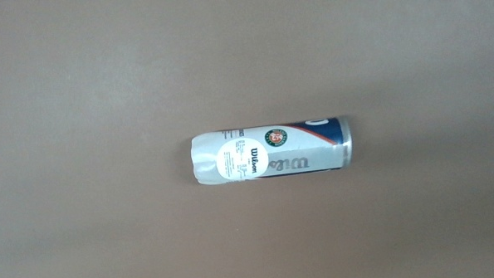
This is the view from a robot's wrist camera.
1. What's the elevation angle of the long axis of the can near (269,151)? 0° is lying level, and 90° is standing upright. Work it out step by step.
Ends: right (351,138); left (192,163)
Axis, left to right (right, down, forward): (0.99, -0.16, 0.03)
Up: (0.02, 0.14, -0.99)
Result: 2 deg
